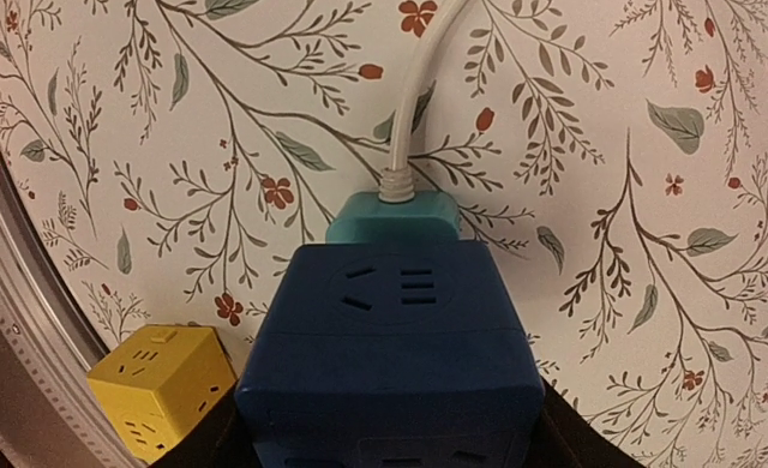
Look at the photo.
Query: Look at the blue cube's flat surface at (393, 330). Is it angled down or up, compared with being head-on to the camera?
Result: Up.
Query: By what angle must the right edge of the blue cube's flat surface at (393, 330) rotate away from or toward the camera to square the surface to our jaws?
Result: 0 degrees.
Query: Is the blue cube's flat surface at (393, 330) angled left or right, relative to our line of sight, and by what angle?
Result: Left by 2 degrees.
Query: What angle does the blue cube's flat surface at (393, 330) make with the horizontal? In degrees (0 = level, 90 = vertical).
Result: 82 degrees.
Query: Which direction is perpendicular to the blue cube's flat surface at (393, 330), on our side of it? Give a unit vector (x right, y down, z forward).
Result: [-0.03, -0.88, -0.47]
